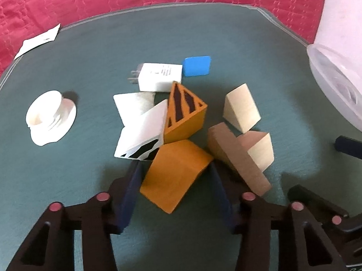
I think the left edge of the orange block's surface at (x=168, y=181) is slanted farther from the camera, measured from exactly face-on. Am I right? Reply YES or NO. YES
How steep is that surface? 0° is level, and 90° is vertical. 39 degrees.
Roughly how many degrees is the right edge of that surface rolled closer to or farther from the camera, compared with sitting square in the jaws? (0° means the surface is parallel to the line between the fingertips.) Closer to the camera by 19 degrees.
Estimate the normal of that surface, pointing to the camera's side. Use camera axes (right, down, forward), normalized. x=-0.29, y=0.04, z=-0.96
